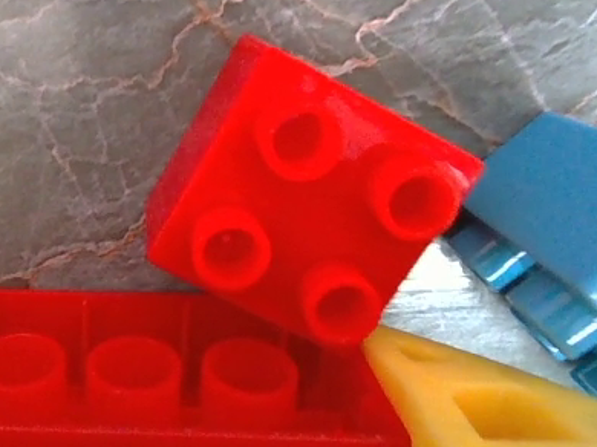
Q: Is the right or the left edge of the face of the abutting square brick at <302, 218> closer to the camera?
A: The left edge
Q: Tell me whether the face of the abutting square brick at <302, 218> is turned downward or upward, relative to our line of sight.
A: Downward
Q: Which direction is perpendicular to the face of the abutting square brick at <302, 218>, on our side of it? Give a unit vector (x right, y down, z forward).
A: (0.23, 0.30, -0.93)
